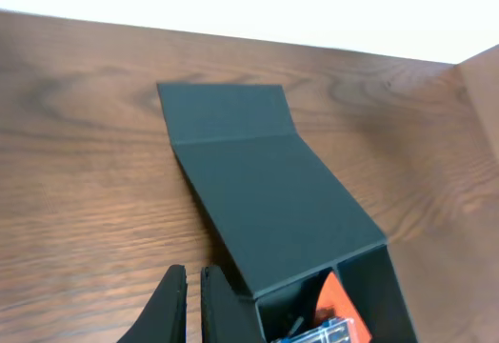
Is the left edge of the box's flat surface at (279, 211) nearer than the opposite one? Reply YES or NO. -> YES
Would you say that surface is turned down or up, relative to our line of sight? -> Up
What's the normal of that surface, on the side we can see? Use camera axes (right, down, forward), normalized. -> (0.36, -0.69, -0.62)
